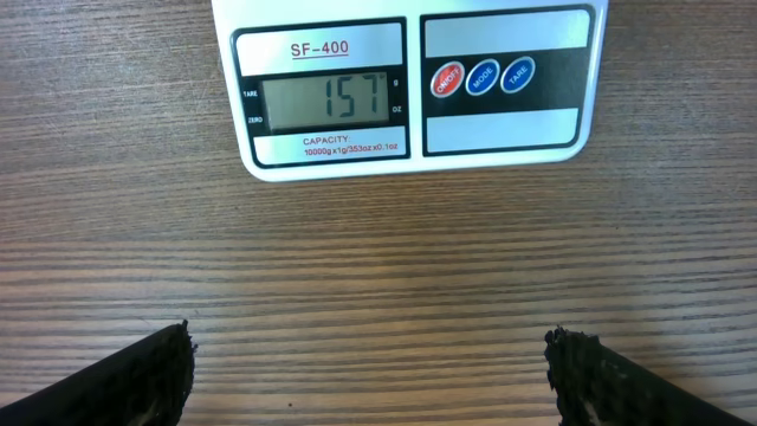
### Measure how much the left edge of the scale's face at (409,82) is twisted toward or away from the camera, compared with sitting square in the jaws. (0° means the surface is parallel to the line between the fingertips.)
1 degree toward.

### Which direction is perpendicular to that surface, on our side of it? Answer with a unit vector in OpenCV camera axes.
(0.02, 0.37, -0.93)

